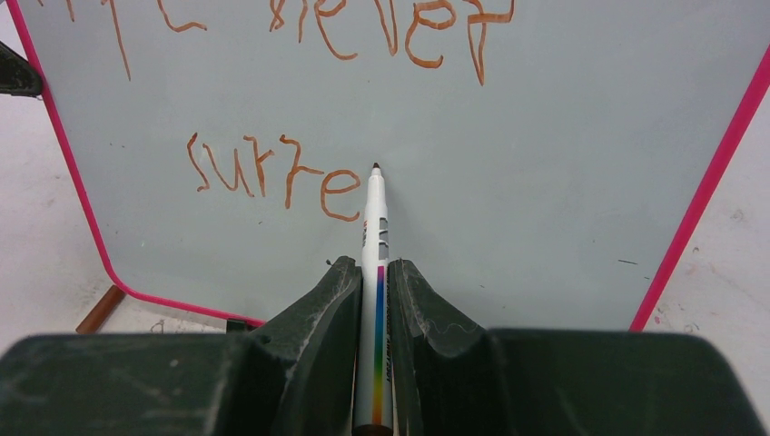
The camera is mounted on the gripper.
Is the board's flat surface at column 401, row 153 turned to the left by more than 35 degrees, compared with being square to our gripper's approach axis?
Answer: no
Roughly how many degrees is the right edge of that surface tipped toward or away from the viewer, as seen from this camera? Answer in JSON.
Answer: {"direction": "toward", "degrees": 11}
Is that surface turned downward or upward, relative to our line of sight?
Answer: down
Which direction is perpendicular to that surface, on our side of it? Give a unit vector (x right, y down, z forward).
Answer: x=-0.21, y=0.47, z=-0.86
